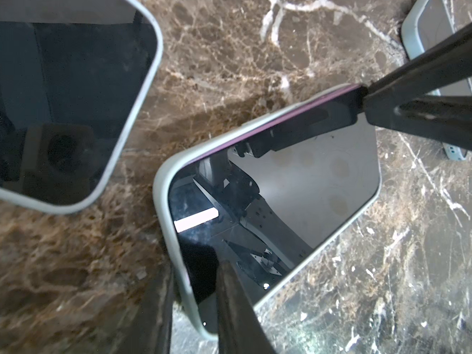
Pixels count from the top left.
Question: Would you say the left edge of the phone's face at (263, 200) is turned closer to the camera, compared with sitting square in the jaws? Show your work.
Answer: Normal (right, down, forward): x=0.63, y=0.10, z=-0.77
Line between the fingertips: x=0.98, y=-0.02, z=0.19
Result: Yep.

